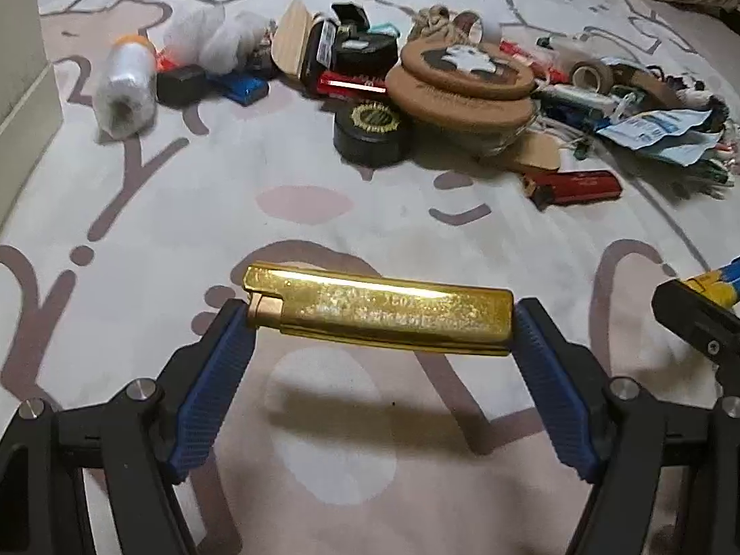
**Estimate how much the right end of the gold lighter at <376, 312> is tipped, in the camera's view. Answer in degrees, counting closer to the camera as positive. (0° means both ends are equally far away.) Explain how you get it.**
Ends: right <511, 328>; left <242, 288>
Axis, left to right (right, down, forward): x=0.99, y=0.15, z=-0.05
Result: 2

